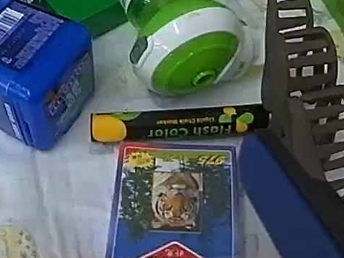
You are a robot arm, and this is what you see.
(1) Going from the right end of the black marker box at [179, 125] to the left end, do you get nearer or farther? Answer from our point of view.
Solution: Nearer
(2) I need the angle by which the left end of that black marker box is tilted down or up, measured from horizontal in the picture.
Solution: Down by 4°
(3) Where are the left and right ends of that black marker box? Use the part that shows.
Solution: [89, 128] and [269, 117]
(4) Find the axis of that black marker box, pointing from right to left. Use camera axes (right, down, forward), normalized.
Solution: x=-0.99, y=0.05, z=-0.12
